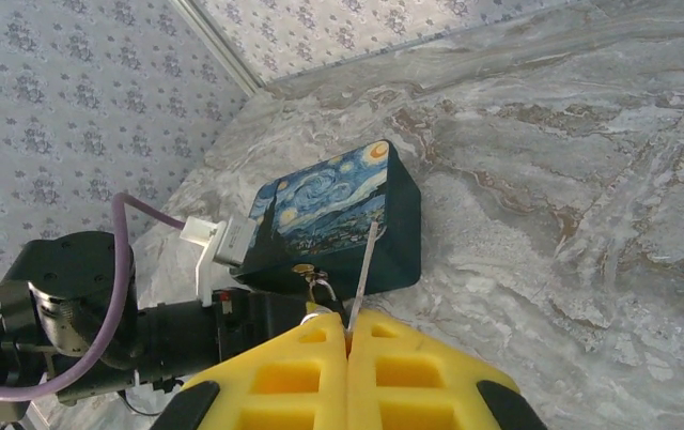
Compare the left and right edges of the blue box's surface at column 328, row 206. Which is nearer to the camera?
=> The right edge.
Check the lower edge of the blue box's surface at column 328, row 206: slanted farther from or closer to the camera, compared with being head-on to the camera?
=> Closer to the camera.
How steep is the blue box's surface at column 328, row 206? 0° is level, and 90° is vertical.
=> 1°.
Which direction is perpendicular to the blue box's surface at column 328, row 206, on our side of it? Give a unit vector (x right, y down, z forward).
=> (-0.52, -0.59, -0.61)
